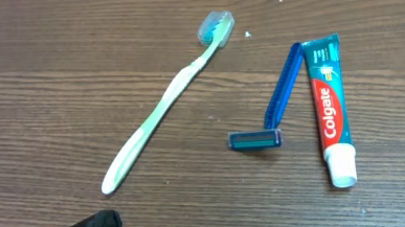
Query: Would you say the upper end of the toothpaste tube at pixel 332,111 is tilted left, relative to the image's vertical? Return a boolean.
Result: true
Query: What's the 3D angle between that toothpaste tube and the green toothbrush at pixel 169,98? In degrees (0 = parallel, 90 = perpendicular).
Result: 24°
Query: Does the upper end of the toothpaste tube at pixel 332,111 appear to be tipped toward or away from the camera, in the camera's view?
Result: away from the camera
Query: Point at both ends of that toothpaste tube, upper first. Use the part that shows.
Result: 318,37 and 345,187
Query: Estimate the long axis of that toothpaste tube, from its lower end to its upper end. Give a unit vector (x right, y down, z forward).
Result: x=0.10, y=-0.78, z=0.61
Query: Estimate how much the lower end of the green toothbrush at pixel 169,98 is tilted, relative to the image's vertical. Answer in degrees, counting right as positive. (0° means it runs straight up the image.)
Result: -36
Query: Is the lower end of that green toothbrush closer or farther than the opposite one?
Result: closer
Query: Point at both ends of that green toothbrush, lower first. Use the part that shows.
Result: 101,192 and 231,13
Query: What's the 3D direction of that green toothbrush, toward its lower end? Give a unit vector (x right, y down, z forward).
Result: x=-0.47, y=0.77, z=-0.44
